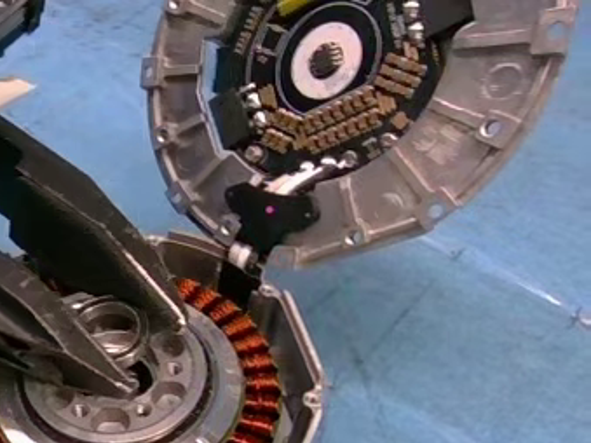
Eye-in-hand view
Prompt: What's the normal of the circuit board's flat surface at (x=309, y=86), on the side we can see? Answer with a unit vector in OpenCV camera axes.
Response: x=-0.39, y=-0.02, z=-0.92

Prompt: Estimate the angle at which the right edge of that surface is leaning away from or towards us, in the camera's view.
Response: Towards by 23°

